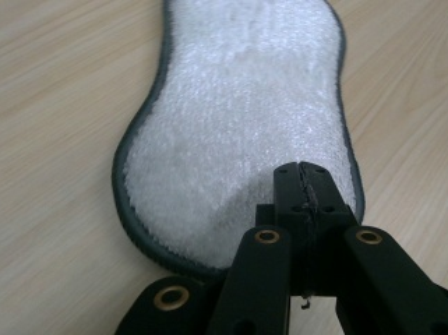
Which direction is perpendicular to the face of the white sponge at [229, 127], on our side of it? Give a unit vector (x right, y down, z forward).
x=0.05, y=-0.37, z=-0.93

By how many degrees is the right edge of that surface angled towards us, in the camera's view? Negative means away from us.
-5

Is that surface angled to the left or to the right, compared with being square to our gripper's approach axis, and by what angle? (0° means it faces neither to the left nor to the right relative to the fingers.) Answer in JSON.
{"direction": "right", "degrees": 14}

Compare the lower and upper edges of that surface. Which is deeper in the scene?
Upper

